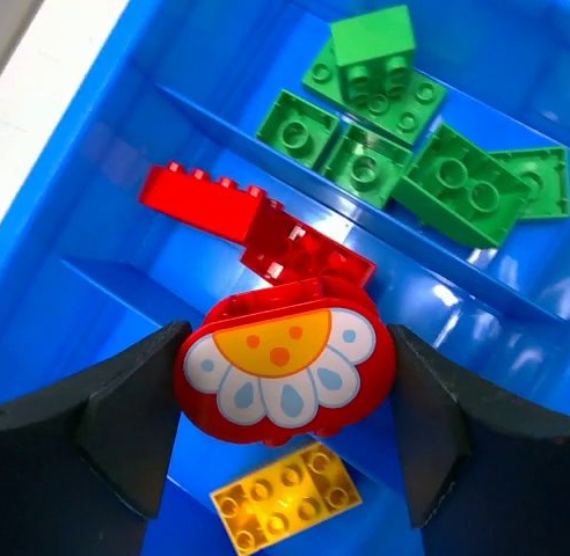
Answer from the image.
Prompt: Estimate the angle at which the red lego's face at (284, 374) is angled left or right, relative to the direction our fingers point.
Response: 7 deg right

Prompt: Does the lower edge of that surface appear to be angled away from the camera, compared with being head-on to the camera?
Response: Yes

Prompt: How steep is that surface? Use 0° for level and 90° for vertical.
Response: 19 deg

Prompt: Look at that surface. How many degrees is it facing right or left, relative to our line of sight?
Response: 2 deg right

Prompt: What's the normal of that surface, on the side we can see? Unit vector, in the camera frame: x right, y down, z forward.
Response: [0.03, 0.11, -0.99]

